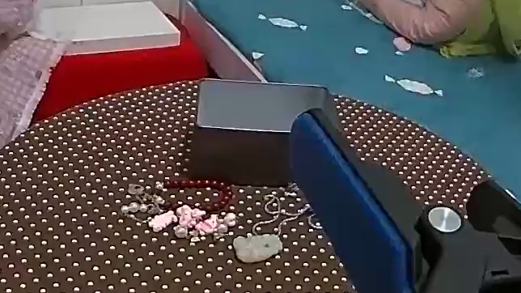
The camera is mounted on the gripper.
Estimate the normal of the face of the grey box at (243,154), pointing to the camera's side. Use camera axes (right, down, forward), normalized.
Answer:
x=0.06, y=0.57, z=-0.82
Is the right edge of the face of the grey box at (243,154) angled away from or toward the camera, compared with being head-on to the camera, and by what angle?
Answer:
away from the camera by 2°
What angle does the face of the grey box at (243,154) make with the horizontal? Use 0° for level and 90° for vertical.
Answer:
89°
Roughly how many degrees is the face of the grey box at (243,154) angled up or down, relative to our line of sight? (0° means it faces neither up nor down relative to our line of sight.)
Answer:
down by 36°
